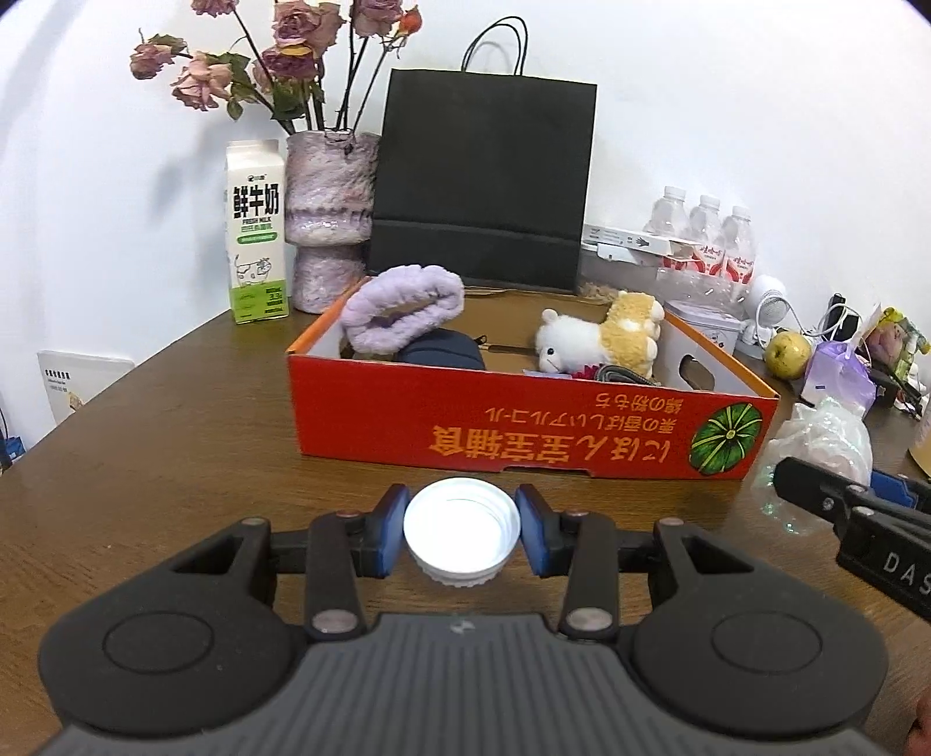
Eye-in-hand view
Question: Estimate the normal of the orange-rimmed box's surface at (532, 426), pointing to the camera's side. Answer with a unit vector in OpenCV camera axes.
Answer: x=-0.01, y=0.45, z=-0.89

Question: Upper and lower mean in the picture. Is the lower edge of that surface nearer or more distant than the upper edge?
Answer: More distant.

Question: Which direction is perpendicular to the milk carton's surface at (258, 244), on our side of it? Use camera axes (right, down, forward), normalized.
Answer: x=0.56, y=0.37, z=-0.74

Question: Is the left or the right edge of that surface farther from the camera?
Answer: Right.

